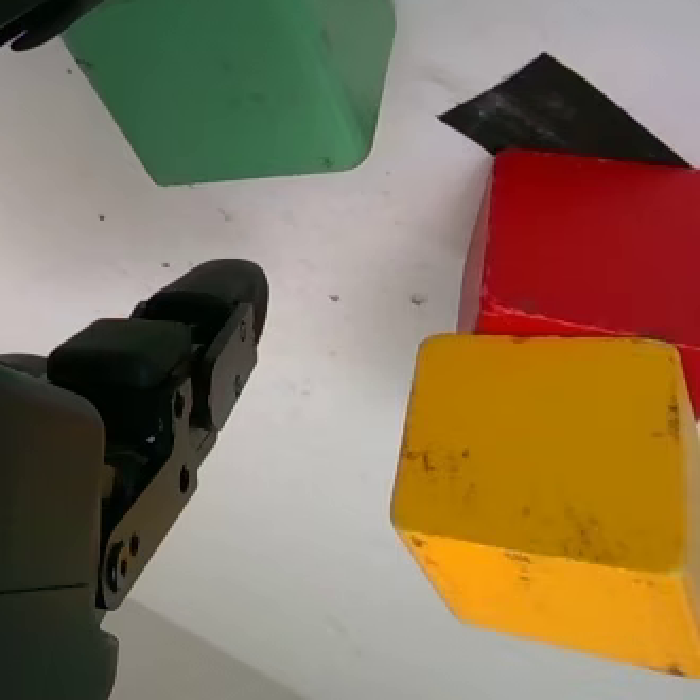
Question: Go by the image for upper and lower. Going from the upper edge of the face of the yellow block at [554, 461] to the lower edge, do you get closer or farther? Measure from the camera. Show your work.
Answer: Normal (right, down, forward): x=-0.29, y=-0.53, z=-0.80
Result: Closer.

